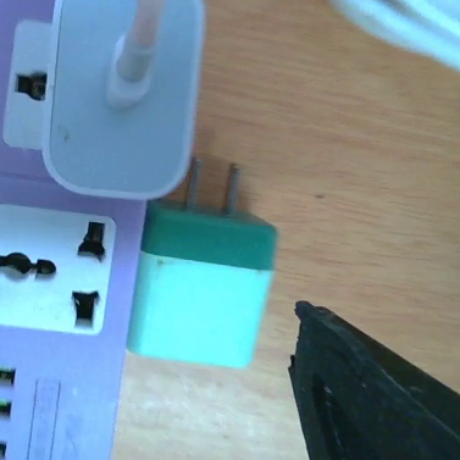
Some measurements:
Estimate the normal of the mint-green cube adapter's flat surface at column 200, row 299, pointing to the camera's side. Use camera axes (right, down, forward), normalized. x=0.31, y=0.23, z=-0.92
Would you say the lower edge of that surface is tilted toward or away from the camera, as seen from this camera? Away
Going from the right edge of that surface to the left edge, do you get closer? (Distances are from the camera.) Yes
